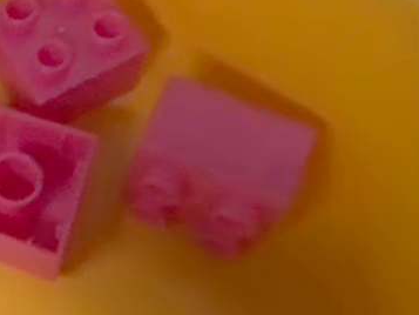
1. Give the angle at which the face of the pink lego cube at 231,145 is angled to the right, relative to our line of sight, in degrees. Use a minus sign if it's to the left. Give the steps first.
Normal (right, down, forward): x=0.21, y=-0.39, z=-0.89
Result: 14
